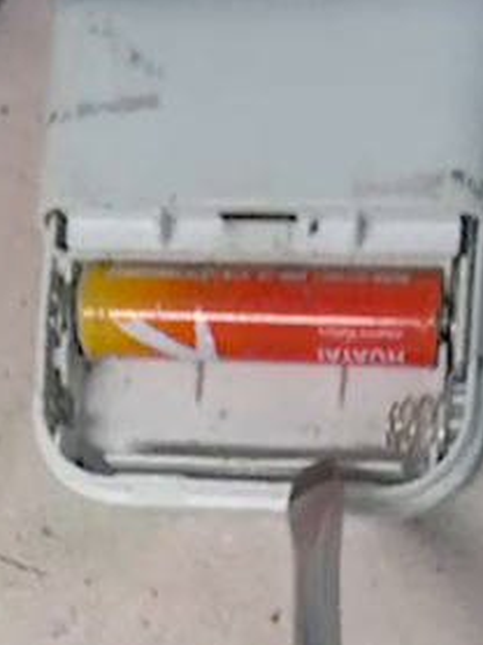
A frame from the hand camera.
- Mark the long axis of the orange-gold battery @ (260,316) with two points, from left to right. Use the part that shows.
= (75,309) and (444,324)
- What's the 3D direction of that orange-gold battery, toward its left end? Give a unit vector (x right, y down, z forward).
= [-0.96, -0.03, 0.27]
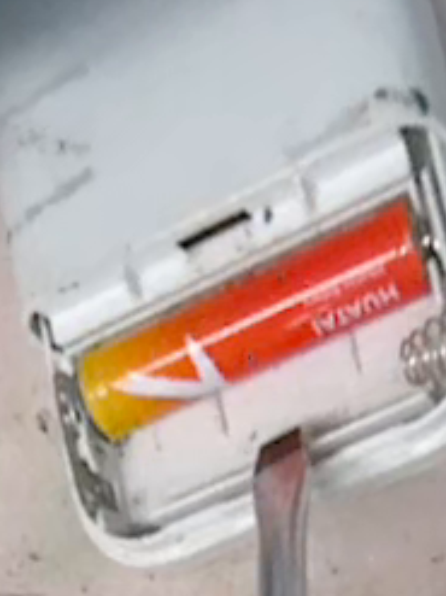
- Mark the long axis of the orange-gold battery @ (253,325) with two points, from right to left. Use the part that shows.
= (421,237) and (89,410)
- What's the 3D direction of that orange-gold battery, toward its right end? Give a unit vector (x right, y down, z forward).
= [0.89, -0.42, -0.19]
